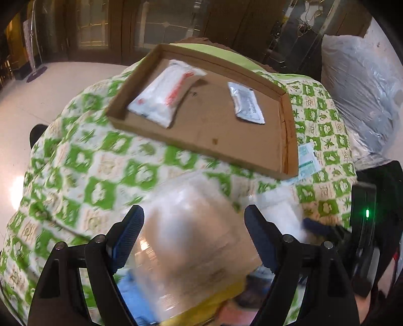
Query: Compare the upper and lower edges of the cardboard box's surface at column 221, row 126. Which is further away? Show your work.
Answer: Normal (right, down, forward): x=0.26, y=-0.30, z=-0.92
Result: upper
